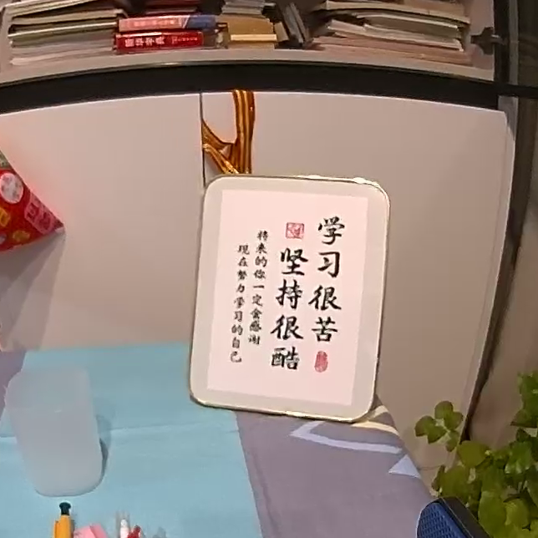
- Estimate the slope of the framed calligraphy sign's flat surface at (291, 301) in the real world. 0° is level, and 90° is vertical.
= 65°.
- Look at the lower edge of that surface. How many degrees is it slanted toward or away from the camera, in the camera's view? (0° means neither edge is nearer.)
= 2° toward.
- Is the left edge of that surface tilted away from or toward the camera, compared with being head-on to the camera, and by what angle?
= 5° away.
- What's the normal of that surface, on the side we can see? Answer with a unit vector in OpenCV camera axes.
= x=-0.14, y=-0.10, z=-0.99
